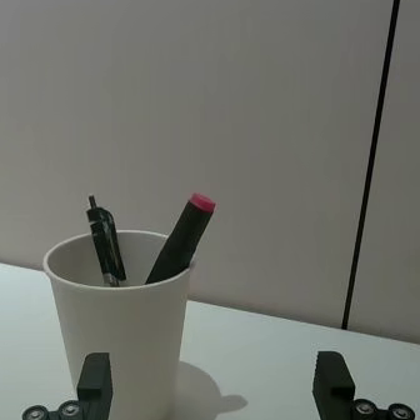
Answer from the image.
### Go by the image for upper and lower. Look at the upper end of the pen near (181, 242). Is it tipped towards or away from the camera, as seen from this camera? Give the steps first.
Ends: upper (206, 197); lower (155, 288)
Axis, lower to upper (right, down, forward): x=0.47, y=-0.82, z=-0.33
Result: towards the camera

